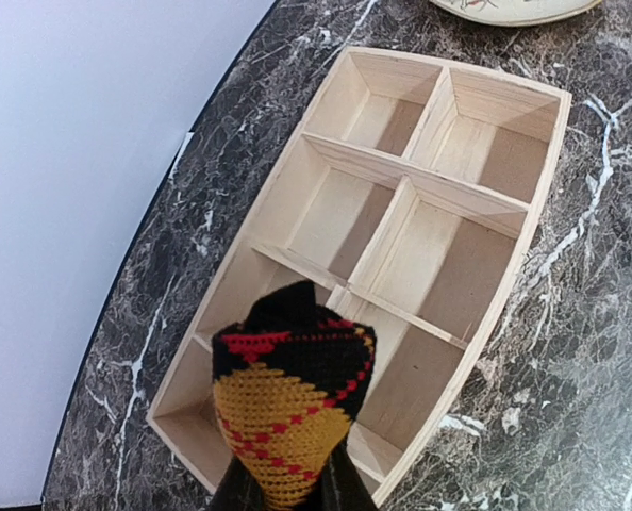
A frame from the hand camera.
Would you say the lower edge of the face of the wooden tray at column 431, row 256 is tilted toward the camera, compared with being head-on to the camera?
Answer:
yes
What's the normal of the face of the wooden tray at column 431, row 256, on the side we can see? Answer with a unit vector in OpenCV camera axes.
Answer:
(-0.40, -0.25, -0.88)
